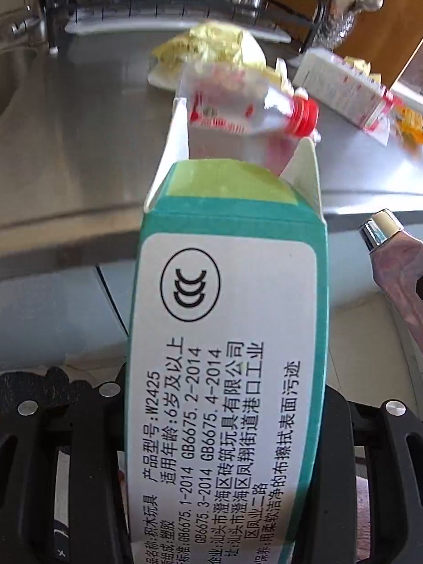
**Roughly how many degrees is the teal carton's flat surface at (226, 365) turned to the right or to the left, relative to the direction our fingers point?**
left by 4 degrees

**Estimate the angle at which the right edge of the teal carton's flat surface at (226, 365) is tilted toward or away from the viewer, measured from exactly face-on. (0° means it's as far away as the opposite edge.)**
0 degrees

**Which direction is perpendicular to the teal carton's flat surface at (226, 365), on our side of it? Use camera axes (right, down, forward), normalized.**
x=-0.06, y=-0.19, z=-0.98

